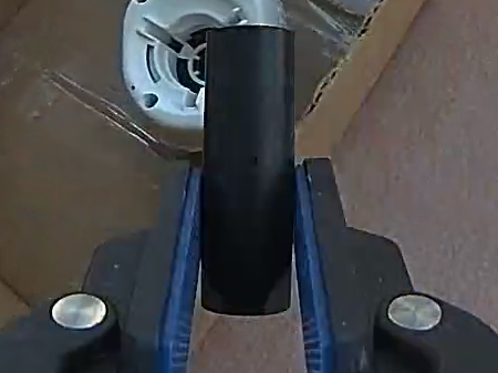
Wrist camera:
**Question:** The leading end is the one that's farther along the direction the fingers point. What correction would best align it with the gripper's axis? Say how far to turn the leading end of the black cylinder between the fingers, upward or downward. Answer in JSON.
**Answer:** {"turn": "down", "degrees": 67}

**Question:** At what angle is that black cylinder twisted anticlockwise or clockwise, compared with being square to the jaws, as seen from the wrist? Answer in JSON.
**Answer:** {"direction": "clockwise", "degrees": 2}

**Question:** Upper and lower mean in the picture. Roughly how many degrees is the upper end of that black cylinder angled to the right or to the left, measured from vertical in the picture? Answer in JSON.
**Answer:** {"direction": "right", "degrees": 2}

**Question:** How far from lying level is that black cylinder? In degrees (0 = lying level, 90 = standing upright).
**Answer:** 21°

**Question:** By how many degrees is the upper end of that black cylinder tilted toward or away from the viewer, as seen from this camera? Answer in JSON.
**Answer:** {"direction": "toward", "degrees": 6}

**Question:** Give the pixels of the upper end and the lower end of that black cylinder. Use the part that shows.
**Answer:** <257, 25> and <246, 314>

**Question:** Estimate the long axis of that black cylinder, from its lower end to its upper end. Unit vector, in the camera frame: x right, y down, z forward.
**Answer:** [0.04, -0.99, -0.12]

